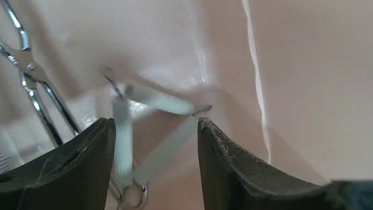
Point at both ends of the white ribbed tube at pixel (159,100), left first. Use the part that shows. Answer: (125,88) and (193,111)
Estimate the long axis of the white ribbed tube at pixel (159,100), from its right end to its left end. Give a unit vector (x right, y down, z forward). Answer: x=-0.84, y=-0.29, z=-0.45
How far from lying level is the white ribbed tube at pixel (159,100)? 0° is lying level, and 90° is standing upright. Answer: 7 deg
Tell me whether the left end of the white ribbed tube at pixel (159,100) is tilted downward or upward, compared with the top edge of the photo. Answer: upward
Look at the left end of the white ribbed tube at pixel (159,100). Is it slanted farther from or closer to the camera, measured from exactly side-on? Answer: closer to the camera
